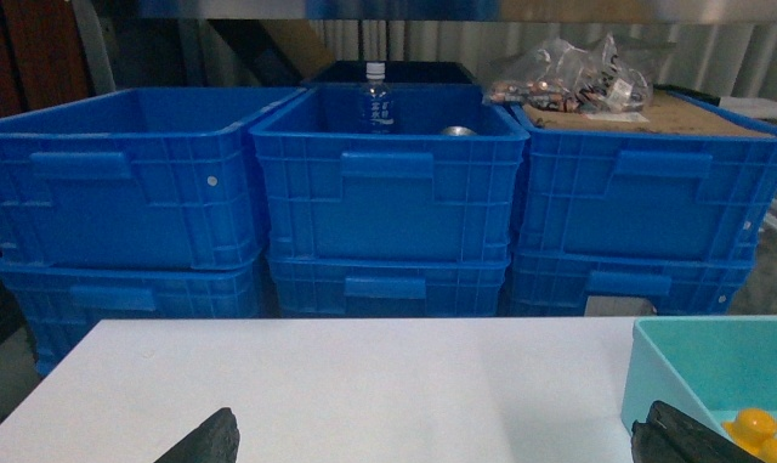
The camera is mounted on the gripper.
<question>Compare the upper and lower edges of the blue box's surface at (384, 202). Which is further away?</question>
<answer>lower</answer>
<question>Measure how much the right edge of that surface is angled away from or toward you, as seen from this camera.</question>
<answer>3 degrees toward</answer>
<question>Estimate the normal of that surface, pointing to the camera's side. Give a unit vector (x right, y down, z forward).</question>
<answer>(-0.04, 0.42, -0.91)</answer>
